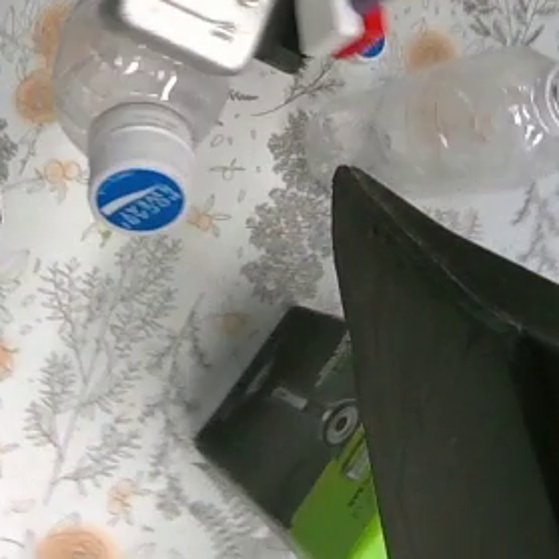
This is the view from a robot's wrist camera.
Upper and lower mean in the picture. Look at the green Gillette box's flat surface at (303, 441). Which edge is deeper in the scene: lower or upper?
upper
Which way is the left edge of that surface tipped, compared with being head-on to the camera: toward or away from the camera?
away
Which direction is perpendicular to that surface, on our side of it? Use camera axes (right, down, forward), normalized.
[-0.71, -0.63, -0.32]
